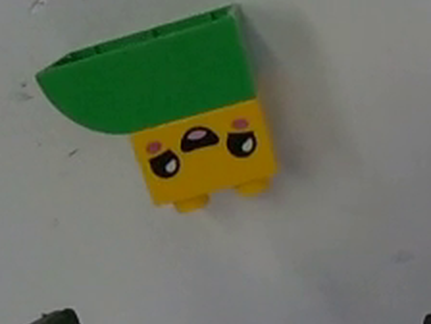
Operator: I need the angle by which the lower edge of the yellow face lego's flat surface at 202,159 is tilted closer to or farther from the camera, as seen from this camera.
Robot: farther from the camera by 17°
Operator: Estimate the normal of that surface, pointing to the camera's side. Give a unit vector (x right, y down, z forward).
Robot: (-0.06, 0.30, -0.95)
